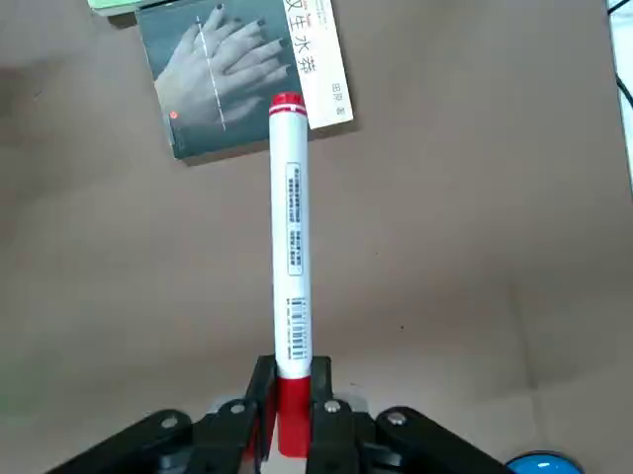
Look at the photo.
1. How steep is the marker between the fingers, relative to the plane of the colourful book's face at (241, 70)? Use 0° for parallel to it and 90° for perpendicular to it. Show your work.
Ends: lower (296, 457); upper (287, 92)
Axis, upper to lower (right, down, forward): (0.03, 1.00, -0.07)
Other normal: (-0.04, 0.15, -0.99)
Result: 12 degrees
